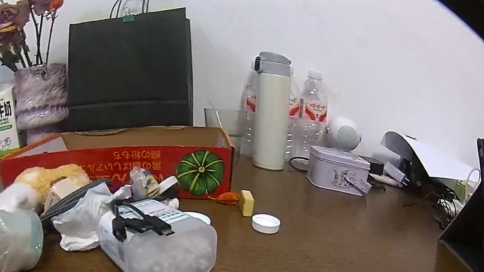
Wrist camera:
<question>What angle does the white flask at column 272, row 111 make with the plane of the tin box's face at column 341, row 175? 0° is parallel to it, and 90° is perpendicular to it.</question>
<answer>4°.</answer>
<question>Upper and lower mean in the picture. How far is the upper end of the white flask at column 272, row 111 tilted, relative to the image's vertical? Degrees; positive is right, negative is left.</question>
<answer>4</answer>
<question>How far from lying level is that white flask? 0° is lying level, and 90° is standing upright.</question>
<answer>89°.</answer>
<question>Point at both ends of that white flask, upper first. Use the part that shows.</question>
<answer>column 275, row 52 and column 266, row 170</answer>
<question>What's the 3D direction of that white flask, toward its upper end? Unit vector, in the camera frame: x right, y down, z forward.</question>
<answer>(0.09, -0.99, -0.14)</answer>
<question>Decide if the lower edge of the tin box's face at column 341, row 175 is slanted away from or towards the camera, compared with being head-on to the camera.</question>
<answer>Away.</answer>
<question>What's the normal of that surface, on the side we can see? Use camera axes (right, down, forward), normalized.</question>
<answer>(-0.01, 0.08, -1.00)</answer>
